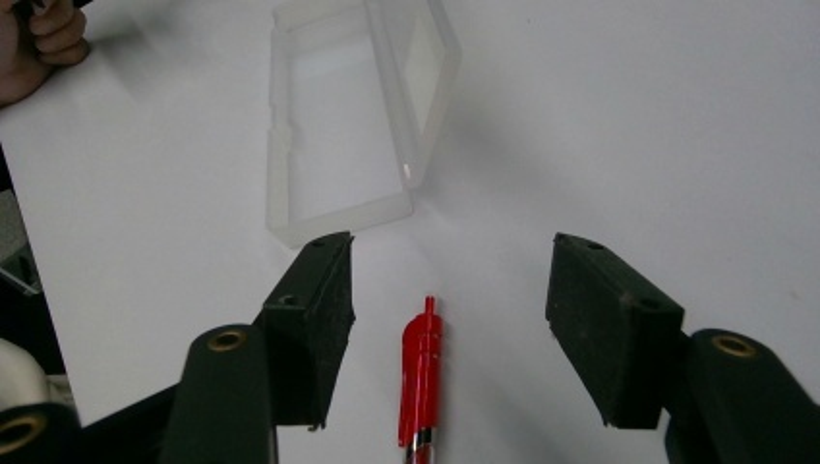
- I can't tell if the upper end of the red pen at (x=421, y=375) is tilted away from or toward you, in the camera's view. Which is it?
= away
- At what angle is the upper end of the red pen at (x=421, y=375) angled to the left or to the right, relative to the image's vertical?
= 4 deg right
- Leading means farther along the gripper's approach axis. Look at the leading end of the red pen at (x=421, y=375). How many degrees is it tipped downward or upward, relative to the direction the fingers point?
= 40 deg up
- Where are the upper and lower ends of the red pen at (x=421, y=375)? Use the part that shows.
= (x=427, y=296) and (x=414, y=463)
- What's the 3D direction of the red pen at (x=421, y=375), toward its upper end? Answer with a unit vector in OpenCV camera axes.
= [0.09, -0.85, 0.52]
